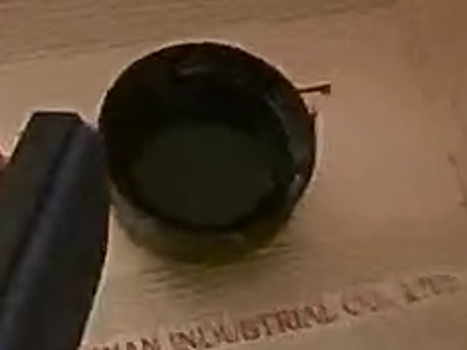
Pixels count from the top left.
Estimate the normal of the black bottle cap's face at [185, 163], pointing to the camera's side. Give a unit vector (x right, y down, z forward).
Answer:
[0.12, -0.21, -0.97]
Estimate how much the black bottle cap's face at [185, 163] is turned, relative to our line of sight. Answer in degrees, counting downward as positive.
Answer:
-13
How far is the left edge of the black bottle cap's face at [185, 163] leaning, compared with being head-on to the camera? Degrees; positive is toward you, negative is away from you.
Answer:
5
